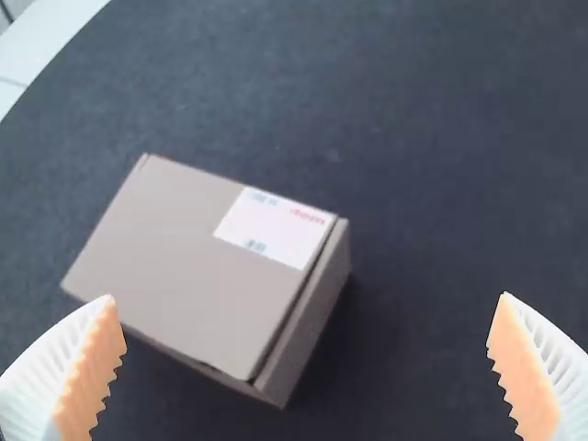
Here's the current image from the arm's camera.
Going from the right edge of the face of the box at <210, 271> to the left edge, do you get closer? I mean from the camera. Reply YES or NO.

NO

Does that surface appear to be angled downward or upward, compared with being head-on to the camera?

Up.

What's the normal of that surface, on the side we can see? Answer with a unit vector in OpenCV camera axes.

(-0.13, -0.52, -0.84)

